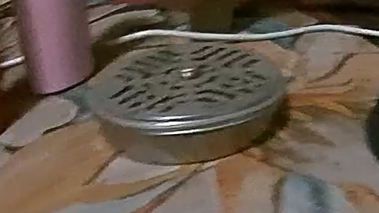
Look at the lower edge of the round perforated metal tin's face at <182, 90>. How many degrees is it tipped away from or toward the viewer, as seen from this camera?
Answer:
61° toward the viewer.
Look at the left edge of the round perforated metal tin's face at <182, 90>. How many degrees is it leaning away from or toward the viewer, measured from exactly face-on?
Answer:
4° away from the viewer.
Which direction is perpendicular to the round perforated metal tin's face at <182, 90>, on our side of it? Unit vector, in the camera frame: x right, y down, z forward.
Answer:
[-0.03, -0.86, -0.52]
